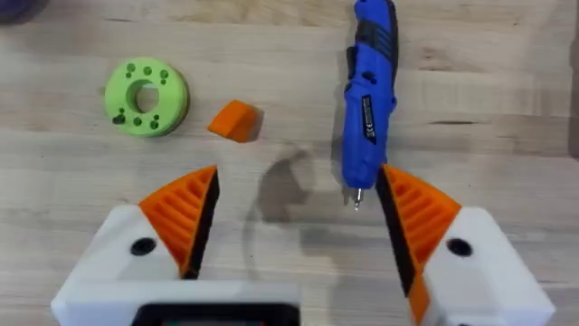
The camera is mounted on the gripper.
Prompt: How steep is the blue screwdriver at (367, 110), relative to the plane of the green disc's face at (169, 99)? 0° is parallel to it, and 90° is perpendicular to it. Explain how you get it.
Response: Ends: upper (379, 0); lower (357, 210)
Axis, lower to upper (right, down, forward): x=0.12, y=-0.99, z=0.05
Other normal: x=-0.04, y=0.00, z=-1.00
Result: 3 deg.

